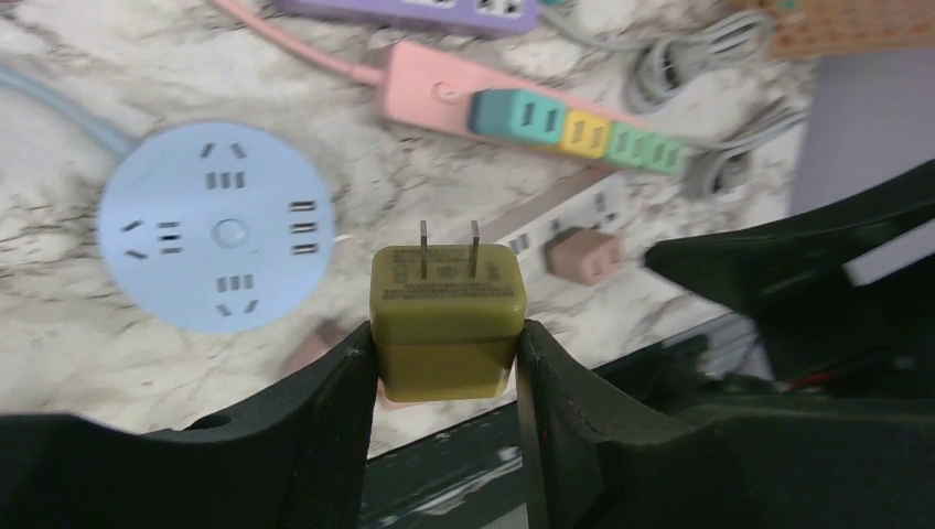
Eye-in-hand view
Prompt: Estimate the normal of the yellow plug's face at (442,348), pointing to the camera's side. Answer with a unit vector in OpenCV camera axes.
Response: (0.11, 0.65, -0.75)

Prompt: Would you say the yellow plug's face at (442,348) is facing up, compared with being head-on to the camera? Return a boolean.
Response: False

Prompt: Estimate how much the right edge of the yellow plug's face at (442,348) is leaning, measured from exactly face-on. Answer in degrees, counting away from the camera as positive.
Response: 7

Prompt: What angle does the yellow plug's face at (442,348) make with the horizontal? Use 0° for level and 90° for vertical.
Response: 34 degrees

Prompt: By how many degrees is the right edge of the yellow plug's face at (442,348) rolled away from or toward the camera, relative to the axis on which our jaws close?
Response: Away from the camera by 6 degrees

